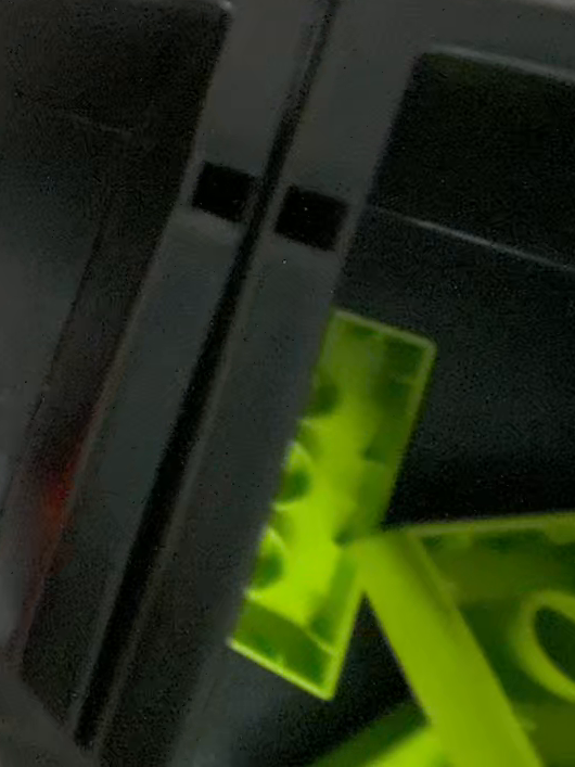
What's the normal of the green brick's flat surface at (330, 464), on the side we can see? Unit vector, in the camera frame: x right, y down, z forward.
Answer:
(0.24, 0.06, -0.97)
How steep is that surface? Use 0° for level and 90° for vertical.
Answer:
2°
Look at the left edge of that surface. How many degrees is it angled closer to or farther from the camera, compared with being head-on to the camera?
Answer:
Closer by 15°
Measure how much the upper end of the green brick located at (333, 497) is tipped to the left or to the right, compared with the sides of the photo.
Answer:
Right by 17°
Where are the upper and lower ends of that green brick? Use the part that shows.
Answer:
(386, 325) and (277, 676)
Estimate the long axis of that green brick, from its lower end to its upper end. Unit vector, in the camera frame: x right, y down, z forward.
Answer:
(0.33, -0.94, 0.05)
